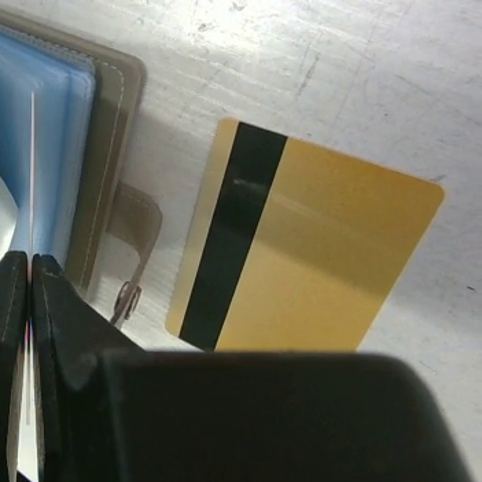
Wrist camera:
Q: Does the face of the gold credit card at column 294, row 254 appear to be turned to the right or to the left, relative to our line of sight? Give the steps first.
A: Normal (right, down, forward): x=-0.32, y=0.50, z=-0.80
Result: To the left.
